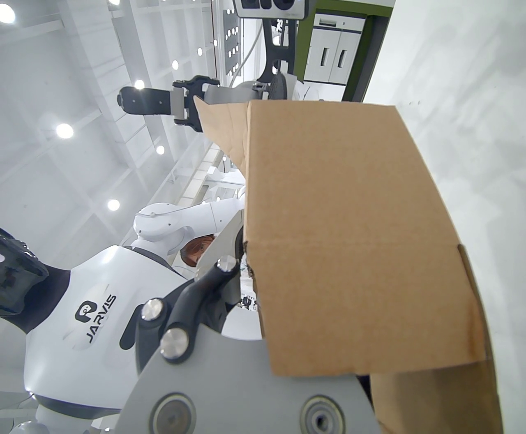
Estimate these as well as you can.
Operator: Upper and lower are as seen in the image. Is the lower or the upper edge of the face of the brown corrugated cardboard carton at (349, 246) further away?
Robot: the upper edge
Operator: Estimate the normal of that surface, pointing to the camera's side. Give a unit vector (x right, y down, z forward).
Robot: (0.06, -0.43, -0.90)
